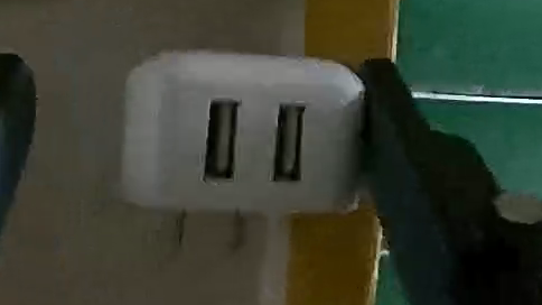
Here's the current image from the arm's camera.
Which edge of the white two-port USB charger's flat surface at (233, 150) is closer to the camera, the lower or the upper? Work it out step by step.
Normal (right, down, forward): x=0.13, y=0.20, z=-0.97
Result: Upper
